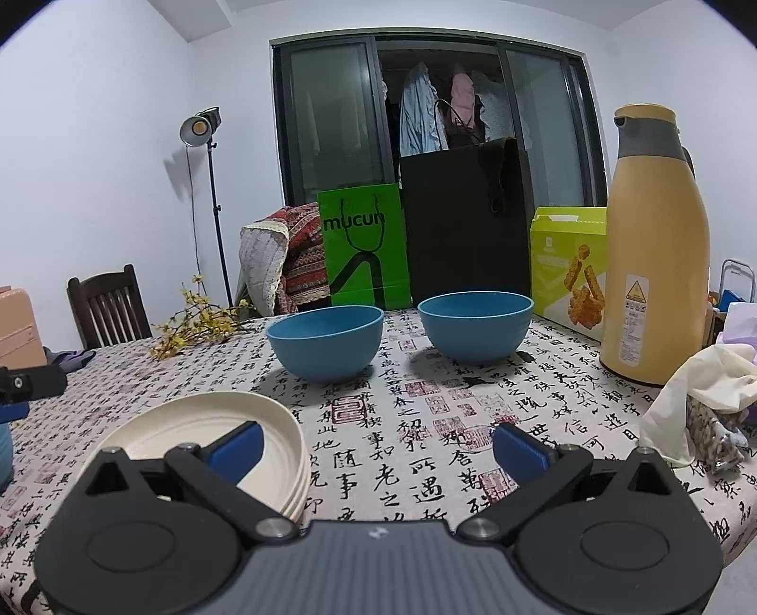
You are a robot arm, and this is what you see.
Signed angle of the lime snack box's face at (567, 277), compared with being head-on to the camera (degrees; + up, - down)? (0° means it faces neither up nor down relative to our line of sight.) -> -5
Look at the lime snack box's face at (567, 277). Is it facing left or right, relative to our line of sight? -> Left.
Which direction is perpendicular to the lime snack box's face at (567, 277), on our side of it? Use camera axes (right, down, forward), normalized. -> [-0.98, 0.12, -0.16]
